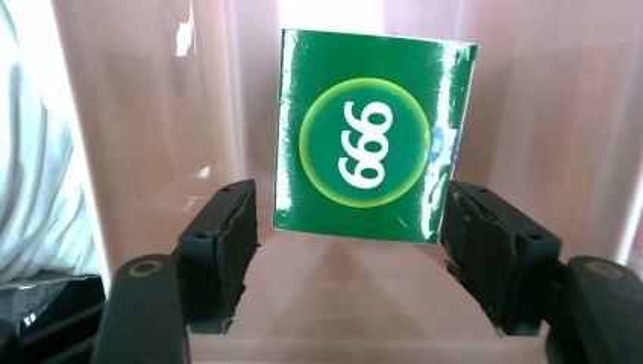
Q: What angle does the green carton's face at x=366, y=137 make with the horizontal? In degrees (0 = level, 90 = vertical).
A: 1°
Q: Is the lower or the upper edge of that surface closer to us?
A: The upper edge
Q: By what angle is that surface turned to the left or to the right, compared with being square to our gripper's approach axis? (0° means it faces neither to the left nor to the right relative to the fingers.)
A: To the left by 4°
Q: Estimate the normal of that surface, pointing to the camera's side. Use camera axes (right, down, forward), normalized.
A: [-0.06, 0.28, -0.96]
